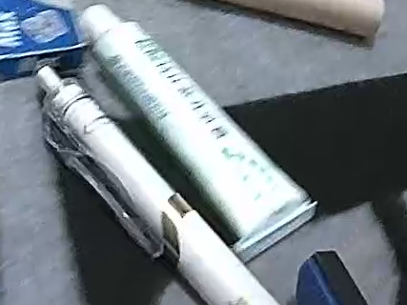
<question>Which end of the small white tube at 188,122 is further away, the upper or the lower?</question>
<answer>upper</answer>
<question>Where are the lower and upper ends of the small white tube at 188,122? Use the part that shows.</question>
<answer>286,238 and 88,7</answer>
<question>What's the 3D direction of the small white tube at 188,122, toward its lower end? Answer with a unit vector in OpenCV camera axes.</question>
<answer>x=0.61, y=0.72, z=-0.33</answer>
